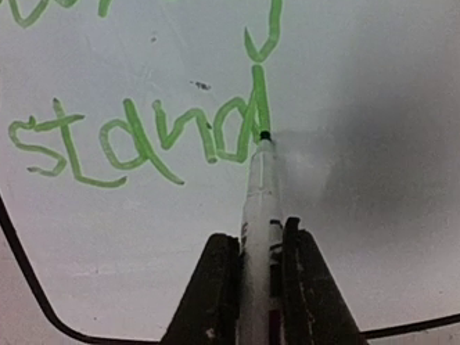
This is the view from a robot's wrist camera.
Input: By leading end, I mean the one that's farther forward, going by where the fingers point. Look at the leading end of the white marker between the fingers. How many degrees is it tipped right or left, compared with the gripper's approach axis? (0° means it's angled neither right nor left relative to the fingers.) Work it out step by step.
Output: Ends: upper 263,132; lower 260,344
Axis, lower to upper (right, down, forward): (0.07, -0.44, 0.89)
Fingers: (0.04, -0.71, 0.70)
Result: 1° right.
